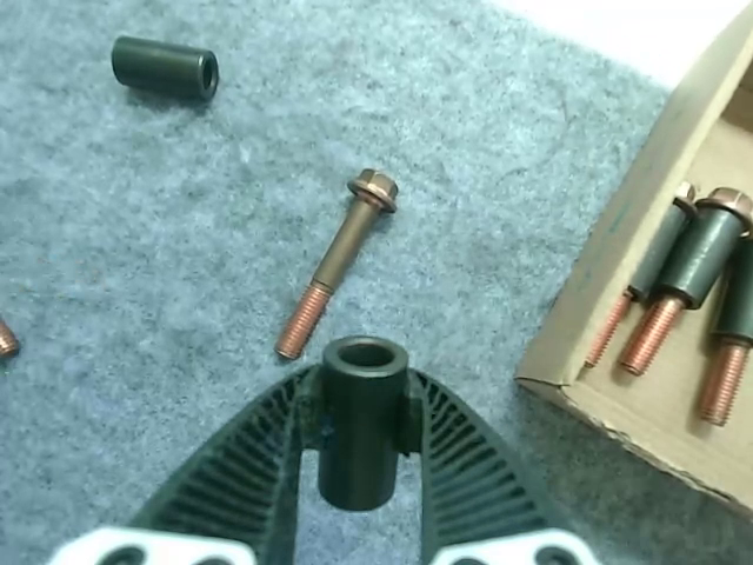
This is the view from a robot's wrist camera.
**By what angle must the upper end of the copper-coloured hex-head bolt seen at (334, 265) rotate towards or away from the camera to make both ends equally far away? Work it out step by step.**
Ends: upper (385, 175); lower (282, 356)
Axis, lower to upper (right, down, forward): (0.49, -0.87, 0.06)
Result: Turn it towards the camera by 3°

